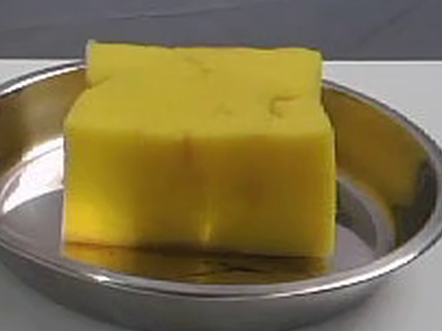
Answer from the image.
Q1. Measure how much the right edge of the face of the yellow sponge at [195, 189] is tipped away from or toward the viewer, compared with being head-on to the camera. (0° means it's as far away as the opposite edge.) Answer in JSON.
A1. {"direction": "toward", "degrees": 3}

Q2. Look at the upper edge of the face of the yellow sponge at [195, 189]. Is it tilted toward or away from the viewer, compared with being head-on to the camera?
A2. toward

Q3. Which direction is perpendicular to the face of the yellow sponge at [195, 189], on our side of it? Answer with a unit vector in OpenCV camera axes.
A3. [-0.02, 0.46, -0.89]

